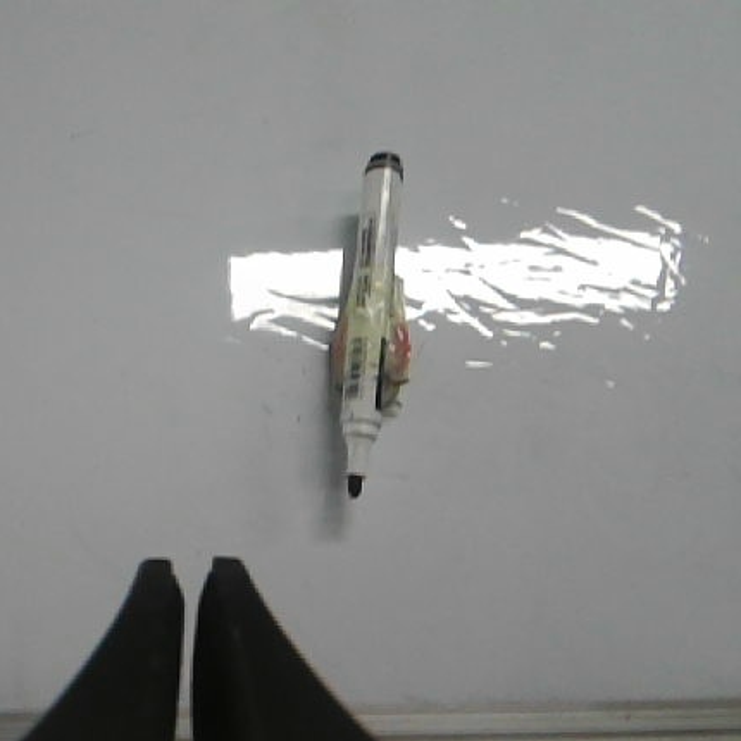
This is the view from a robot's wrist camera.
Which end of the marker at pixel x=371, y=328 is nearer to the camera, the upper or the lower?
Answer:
lower
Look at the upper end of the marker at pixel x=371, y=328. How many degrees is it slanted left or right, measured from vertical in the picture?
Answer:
5 degrees right
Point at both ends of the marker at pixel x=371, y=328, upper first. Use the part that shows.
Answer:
x=386, y=152 and x=356, y=497
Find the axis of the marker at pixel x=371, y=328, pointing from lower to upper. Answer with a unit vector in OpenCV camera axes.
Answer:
x=0.08, y=-0.93, z=0.35
